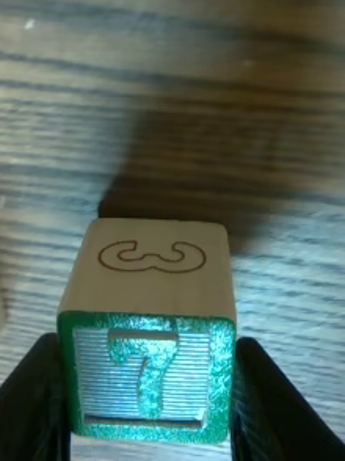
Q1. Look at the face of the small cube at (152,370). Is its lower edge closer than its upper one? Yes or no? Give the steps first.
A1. Normal (right, down, forward): [-0.03, 0.46, -0.89]
Result: No.

